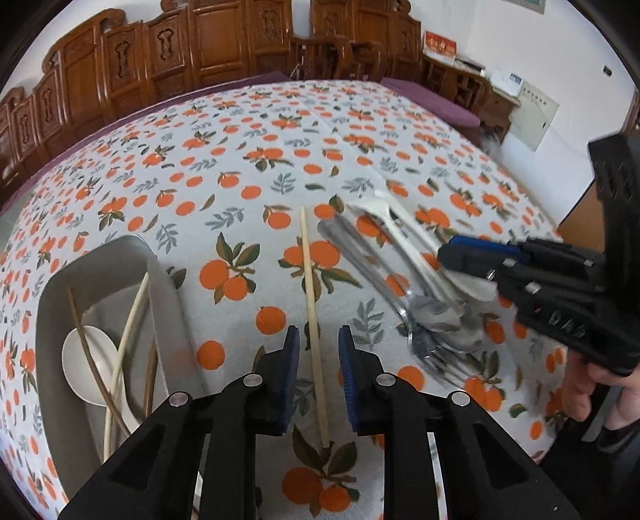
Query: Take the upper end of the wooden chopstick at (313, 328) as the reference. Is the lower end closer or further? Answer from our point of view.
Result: Closer.
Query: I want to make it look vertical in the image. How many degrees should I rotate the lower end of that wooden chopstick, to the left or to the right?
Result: Turn it 6 degrees left.
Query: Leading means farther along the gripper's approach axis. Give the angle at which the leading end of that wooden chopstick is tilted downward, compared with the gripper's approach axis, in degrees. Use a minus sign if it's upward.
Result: -45
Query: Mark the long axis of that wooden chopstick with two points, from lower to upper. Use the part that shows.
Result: (326, 447) and (302, 206)
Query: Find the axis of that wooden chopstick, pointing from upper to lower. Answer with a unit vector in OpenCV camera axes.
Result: x=0.10, y=0.84, z=-0.54
